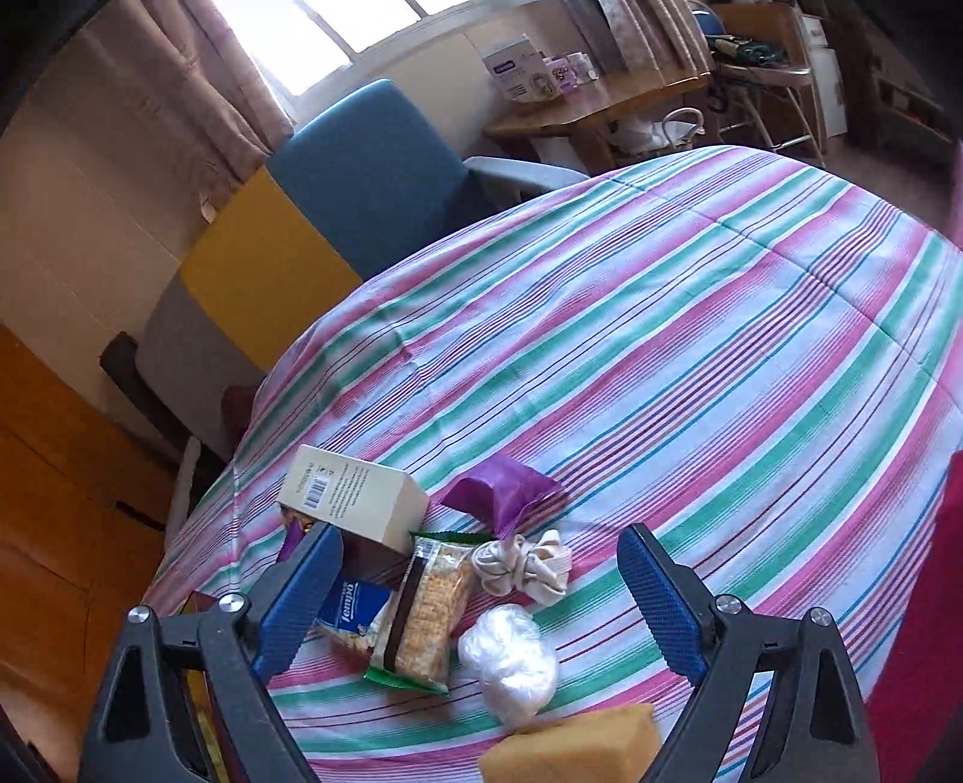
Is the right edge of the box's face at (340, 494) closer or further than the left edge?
closer
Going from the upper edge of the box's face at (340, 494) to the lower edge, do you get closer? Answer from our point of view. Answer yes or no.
yes
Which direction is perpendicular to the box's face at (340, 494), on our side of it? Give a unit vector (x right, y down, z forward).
(-0.17, -0.59, -0.79)
